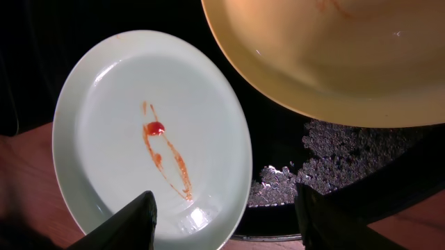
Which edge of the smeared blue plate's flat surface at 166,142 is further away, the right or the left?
left

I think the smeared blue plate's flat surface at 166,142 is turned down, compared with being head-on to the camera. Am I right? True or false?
true

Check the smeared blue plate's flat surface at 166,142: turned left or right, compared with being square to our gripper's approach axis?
left

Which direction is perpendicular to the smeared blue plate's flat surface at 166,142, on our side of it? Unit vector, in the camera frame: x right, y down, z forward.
x=-0.38, y=0.16, z=-0.91

